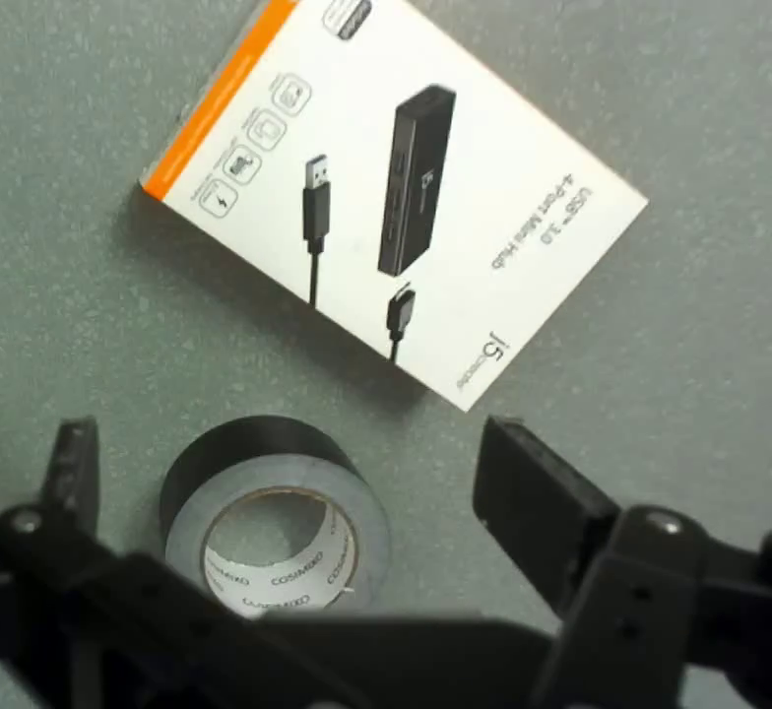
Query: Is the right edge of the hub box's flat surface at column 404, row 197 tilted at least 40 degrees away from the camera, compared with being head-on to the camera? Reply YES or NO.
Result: NO
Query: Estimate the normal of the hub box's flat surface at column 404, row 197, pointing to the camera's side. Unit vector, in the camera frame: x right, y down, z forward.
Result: x=0.33, y=0.29, z=-0.90
